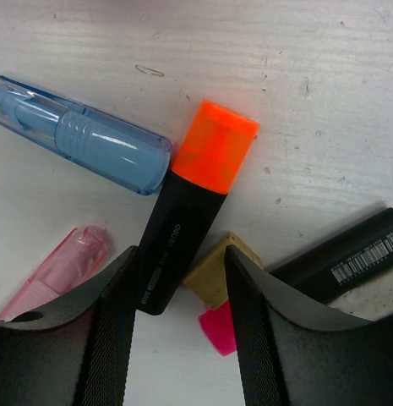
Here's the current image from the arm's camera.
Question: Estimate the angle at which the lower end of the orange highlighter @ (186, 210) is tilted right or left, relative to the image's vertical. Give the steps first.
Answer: Ends: lower (144, 311); upper (228, 109)
Result: 23 degrees left

